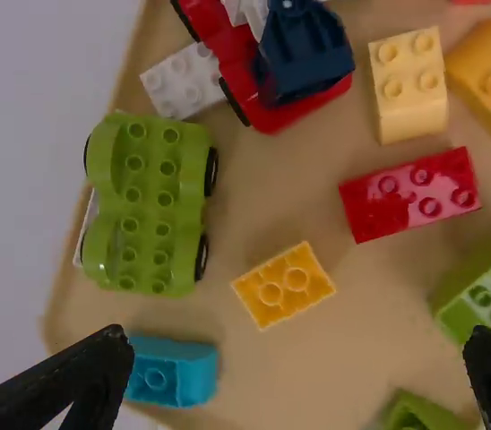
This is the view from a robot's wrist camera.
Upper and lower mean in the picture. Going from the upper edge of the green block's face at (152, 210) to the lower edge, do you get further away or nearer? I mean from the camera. further away
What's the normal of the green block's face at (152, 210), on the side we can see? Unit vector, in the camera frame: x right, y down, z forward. (-0.05, 0.17, -0.98)
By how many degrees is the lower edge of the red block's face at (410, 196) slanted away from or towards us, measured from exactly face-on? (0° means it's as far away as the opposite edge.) away by 3°
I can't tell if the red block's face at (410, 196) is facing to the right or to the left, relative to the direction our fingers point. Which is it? left
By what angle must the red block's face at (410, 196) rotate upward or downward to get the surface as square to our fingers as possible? turn it down by 19°
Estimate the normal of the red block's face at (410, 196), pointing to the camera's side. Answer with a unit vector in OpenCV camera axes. (-0.27, 0.11, -0.96)
